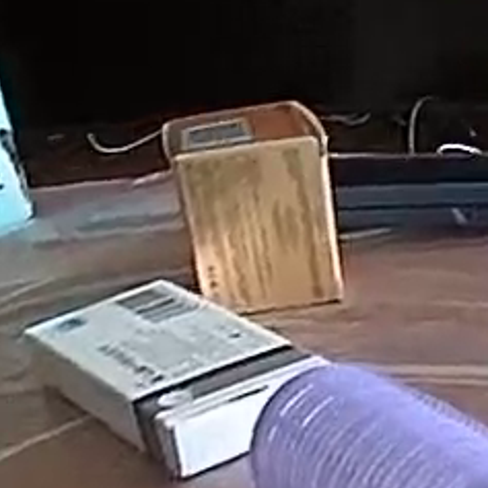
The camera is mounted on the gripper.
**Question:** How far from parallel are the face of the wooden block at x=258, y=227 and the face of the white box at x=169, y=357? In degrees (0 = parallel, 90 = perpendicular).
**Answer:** 89 deg

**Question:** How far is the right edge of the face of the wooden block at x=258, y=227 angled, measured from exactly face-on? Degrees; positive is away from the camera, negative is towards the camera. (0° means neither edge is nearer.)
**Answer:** 3

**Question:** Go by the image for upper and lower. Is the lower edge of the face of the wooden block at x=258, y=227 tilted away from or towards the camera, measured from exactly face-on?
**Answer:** away

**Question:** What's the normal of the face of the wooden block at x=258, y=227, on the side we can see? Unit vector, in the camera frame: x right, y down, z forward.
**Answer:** (0.04, 0.31, -0.95)

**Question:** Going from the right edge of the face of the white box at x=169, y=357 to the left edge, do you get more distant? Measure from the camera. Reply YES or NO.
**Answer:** YES

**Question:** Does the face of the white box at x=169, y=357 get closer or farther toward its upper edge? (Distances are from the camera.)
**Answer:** farther

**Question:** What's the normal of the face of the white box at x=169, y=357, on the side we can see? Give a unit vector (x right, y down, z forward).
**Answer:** (-0.15, -0.93, -0.33)

